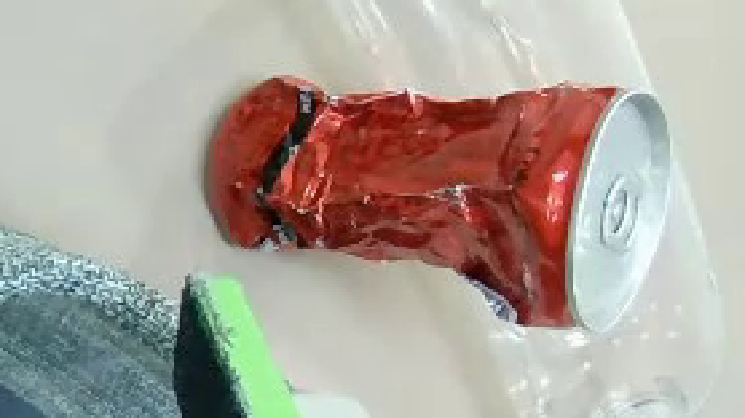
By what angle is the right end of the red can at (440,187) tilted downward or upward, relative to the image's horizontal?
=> Down by 9 deg.
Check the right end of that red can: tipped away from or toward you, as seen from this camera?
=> Toward.
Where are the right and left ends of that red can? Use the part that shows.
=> (666,220) and (211,151)
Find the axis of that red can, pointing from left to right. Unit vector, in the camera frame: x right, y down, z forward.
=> (0.71, 0.14, -0.69)
